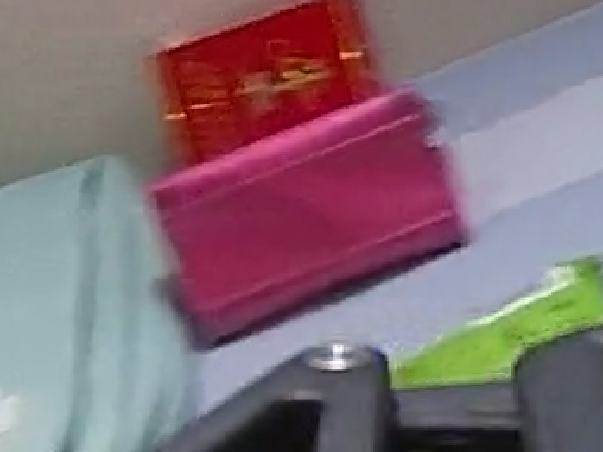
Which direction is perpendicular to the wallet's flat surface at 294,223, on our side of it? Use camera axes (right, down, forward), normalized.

(-0.16, 0.21, -0.96)

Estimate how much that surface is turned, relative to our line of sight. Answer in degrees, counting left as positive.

10

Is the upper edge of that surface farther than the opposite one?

No.

